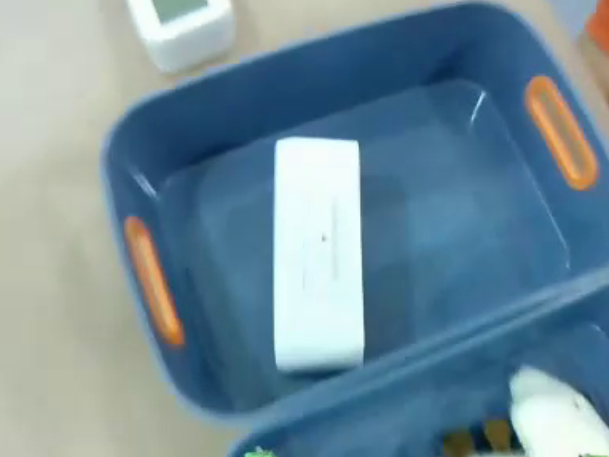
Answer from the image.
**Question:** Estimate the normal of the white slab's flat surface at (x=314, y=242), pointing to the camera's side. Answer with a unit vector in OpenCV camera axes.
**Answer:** (-0.06, -0.34, -0.94)

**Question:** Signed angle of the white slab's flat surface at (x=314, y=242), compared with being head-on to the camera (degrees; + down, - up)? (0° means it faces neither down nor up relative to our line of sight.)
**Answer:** -19

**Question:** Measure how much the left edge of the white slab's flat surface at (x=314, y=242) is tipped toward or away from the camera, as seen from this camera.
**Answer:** Away from the camera by 3 degrees

